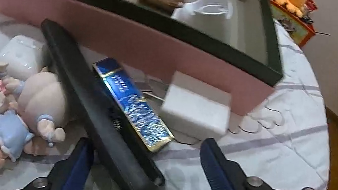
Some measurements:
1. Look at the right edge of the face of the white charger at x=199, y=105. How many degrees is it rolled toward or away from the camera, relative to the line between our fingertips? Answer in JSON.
{"direction": "away", "degrees": 10}
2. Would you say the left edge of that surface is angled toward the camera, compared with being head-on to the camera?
yes
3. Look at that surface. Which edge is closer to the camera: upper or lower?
the lower edge
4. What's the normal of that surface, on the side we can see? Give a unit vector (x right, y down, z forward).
[0.26, -0.48, -0.84]
